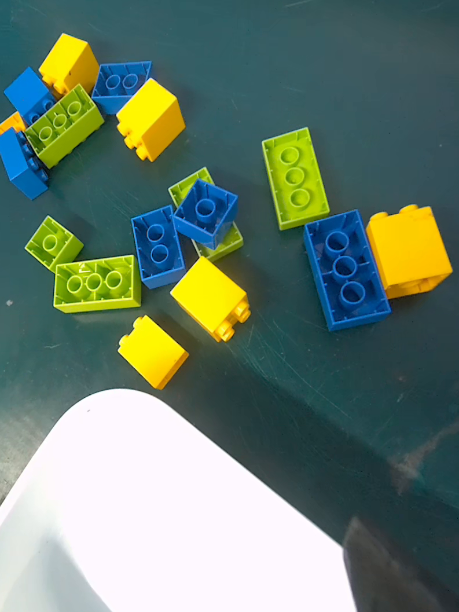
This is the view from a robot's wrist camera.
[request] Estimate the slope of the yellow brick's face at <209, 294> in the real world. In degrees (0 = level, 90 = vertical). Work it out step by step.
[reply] Normal (right, down, forward): (-0.14, -0.21, -0.97)
Up: (-0.10, -0.29, -0.95)
Result: 5°
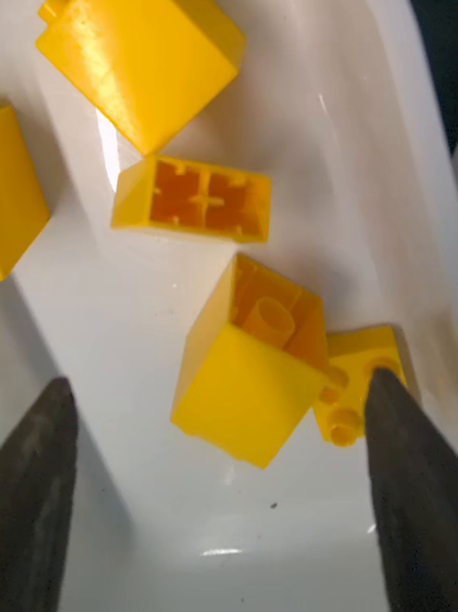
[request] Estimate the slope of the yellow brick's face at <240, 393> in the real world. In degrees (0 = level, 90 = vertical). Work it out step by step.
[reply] Normal (right, down, forward): (-0.07, 0.59, -0.80)
Up: (-0.08, 0.60, -0.80)
Result: 1°
